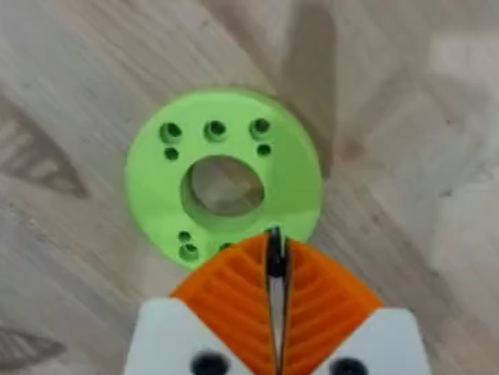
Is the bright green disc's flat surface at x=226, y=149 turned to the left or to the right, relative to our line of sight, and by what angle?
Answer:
to the left by 5 deg
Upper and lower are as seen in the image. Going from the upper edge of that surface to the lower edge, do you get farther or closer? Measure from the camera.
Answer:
farther
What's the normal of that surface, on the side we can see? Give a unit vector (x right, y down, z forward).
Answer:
[-0.05, 0.42, -0.91]
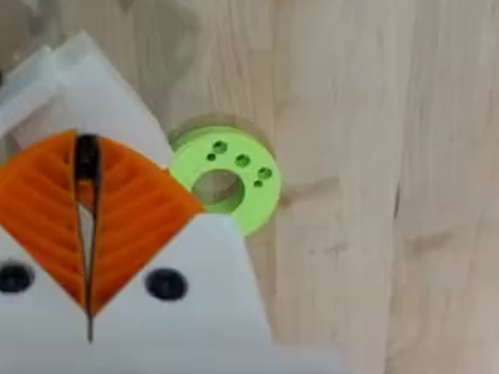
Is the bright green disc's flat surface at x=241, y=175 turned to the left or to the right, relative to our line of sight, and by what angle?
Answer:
to the right by 20 deg
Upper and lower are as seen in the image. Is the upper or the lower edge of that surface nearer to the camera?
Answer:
the upper edge
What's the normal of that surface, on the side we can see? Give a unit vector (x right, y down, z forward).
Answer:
[0.31, 0.47, -0.83]
